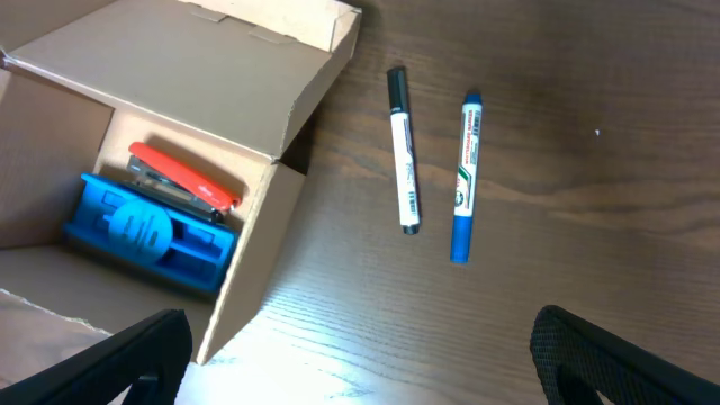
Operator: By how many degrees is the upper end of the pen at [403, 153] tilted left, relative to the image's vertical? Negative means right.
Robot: 6
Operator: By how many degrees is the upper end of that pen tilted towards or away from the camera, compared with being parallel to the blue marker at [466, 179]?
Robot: Away by 1 degree
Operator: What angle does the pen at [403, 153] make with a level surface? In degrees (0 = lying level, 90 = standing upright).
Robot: 1 degree
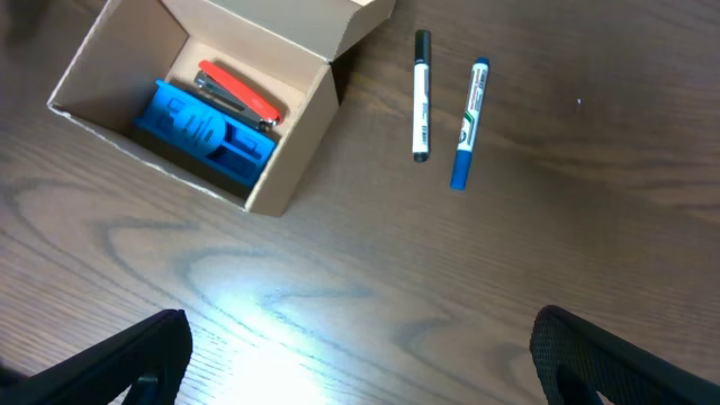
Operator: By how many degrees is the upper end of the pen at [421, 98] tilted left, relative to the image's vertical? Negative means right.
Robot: -1
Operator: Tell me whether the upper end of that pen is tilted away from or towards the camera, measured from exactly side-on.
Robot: Away
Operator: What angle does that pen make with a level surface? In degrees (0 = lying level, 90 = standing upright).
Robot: 2 degrees
